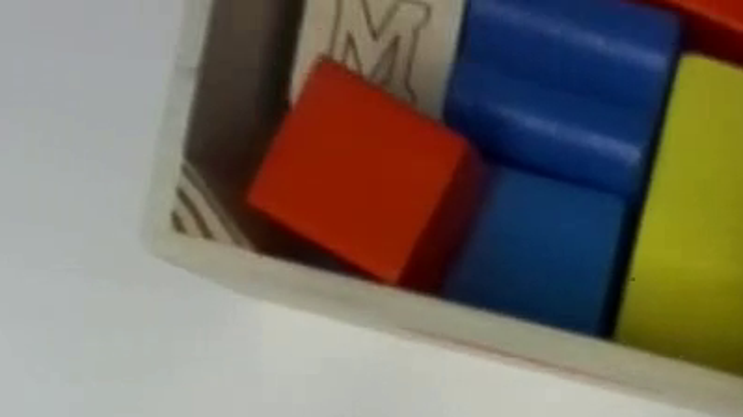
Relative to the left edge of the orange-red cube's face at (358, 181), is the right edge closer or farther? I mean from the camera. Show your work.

Normal (right, down, forward): x=-0.18, y=-0.24, z=-0.95
Result: Closer

